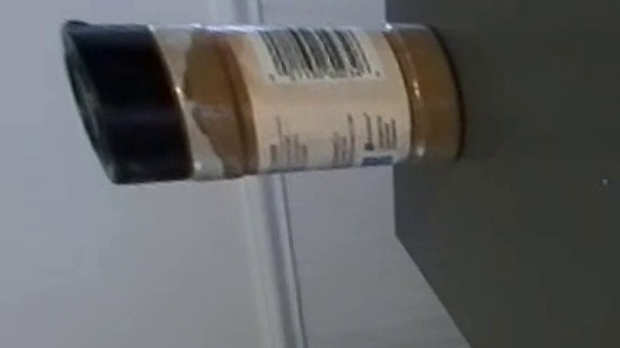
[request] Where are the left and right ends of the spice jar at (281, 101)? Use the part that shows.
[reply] (80, 115) and (456, 89)
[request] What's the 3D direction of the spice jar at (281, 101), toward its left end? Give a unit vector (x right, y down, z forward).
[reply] (-0.96, 0.19, -0.18)
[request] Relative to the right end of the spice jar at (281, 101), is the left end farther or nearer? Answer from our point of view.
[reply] nearer
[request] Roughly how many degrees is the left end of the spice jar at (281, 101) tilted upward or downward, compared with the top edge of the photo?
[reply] down by 4°
